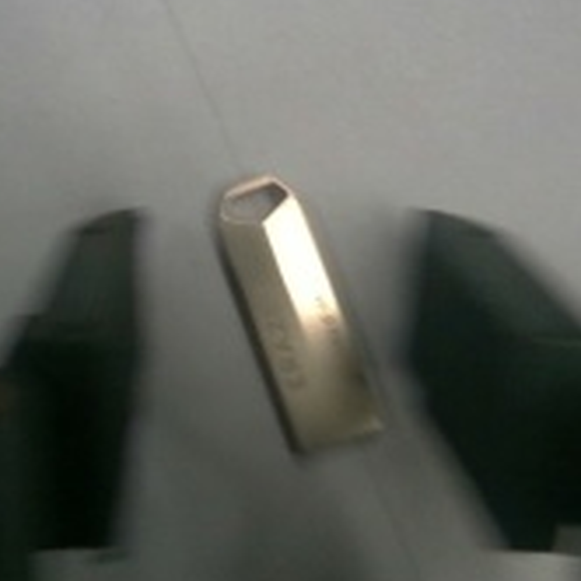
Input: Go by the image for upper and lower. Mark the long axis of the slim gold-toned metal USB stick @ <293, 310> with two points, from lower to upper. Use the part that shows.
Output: <339, 447> and <249, 179>
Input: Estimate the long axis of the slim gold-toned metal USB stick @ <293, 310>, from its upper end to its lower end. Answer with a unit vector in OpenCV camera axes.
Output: x=0.32, y=0.95, z=-0.03
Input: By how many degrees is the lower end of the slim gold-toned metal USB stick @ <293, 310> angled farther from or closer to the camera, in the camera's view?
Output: 0°
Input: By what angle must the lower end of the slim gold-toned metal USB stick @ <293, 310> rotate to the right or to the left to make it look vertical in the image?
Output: turn it 19° left
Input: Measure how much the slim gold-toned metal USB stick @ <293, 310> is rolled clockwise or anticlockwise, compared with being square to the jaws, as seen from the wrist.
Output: 20° anticlockwise
